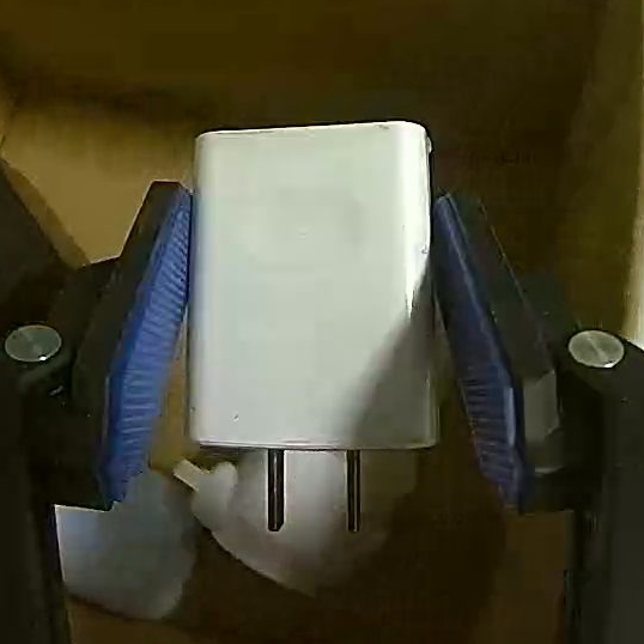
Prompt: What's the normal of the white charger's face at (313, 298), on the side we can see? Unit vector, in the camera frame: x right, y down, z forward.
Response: [-0.06, -0.01, -1.00]

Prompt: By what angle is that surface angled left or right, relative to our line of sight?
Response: 4° left

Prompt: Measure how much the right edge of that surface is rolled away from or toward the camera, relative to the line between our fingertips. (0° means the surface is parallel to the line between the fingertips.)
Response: 4° toward

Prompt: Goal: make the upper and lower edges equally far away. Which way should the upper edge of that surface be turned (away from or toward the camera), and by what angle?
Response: Turn it 2° toward the camera

